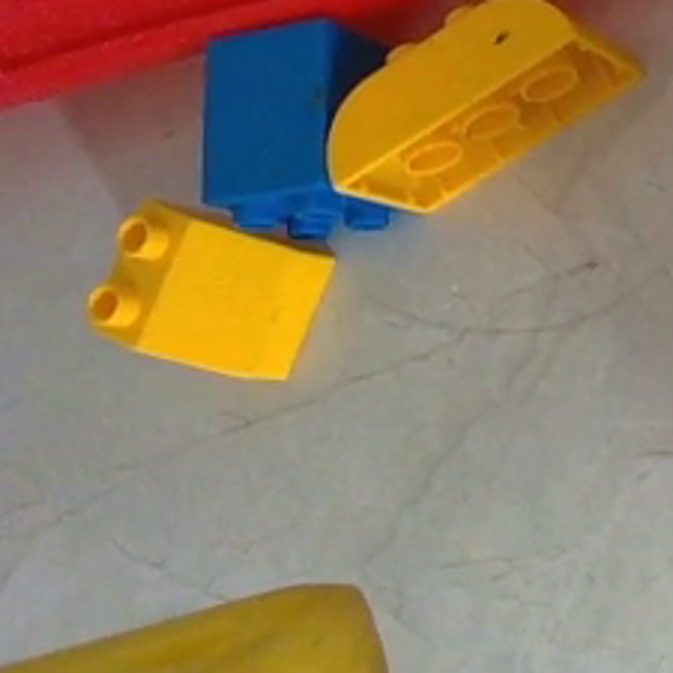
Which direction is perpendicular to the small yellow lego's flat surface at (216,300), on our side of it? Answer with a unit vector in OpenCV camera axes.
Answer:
x=0.16, y=0.25, z=-0.96
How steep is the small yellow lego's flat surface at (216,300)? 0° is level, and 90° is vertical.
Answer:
52 degrees
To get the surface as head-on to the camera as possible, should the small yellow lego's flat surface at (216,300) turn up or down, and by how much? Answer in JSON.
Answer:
{"turn": "up", "degrees": 13}
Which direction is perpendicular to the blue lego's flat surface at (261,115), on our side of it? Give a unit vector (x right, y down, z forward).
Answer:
x=-0.64, y=-0.08, z=-0.77
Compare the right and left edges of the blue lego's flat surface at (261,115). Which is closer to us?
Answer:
the right edge
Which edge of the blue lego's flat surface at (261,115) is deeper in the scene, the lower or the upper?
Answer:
the upper edge
